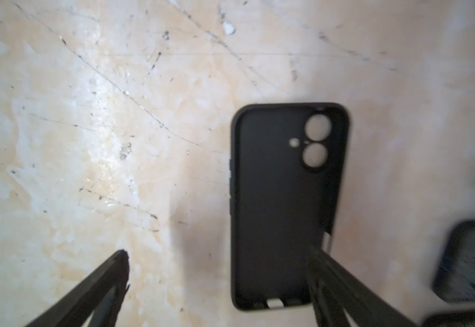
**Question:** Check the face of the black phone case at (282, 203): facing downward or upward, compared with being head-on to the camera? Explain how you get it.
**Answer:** Normal (right, down, forward): (0.17, 0.28, -0.94)
Result: downward

